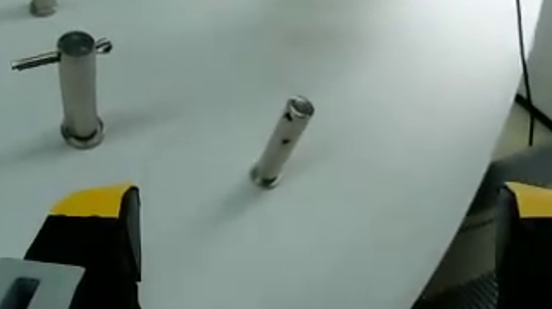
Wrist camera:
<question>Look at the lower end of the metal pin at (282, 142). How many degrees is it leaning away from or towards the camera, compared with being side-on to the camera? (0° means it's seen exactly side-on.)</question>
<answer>48 deg away.</answer>
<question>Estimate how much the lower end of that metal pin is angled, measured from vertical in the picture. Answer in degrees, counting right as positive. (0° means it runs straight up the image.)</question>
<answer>-27</answer>
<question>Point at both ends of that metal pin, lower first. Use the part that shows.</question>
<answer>(259, 185) and (304, 98)</answer>
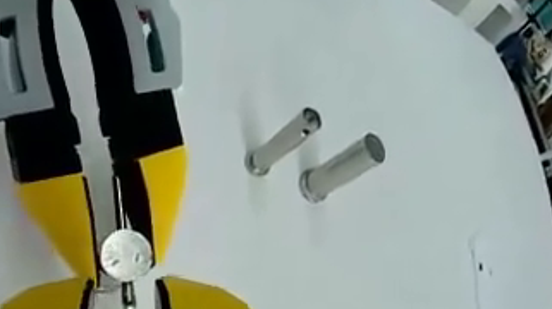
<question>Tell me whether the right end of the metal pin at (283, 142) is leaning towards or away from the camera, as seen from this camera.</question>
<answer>Towards.</answer>
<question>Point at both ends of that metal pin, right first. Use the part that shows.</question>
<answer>(318, 113) and (248, 170)</answer>
